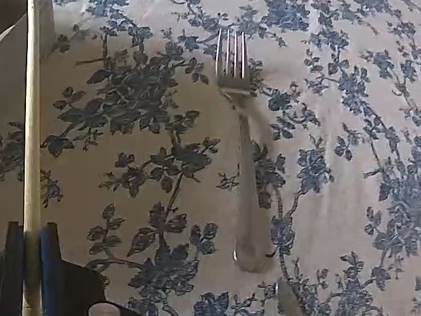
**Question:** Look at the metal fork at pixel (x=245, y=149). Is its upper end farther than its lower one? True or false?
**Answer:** true

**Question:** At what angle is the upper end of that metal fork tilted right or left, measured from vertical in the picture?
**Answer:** 5 deg left

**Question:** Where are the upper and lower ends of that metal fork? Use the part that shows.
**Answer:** (x=226, y=27) and (x=249, y=273)

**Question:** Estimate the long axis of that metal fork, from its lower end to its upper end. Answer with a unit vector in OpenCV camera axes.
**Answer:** (-0.03, -0.83, 0.56)

